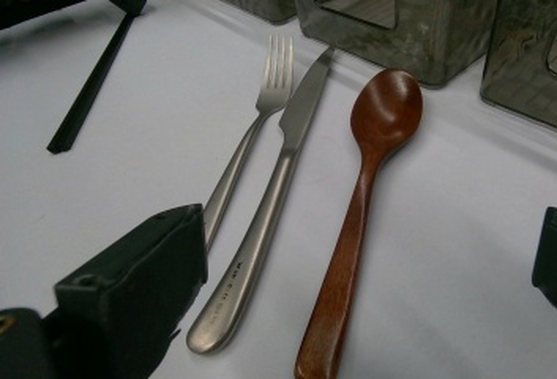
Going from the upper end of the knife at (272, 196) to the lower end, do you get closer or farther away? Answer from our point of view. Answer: closer
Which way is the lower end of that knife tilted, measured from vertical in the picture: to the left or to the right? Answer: to the left
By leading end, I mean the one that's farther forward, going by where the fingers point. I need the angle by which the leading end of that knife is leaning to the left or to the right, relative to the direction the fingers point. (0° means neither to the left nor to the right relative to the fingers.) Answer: 13 deg to the right
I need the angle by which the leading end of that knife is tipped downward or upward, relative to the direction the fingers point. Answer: 35 deg upward
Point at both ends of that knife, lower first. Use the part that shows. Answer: (213, 357) and (327, 45)
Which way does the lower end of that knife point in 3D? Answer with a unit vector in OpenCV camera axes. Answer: [-0.27, 0.78, -0.56]
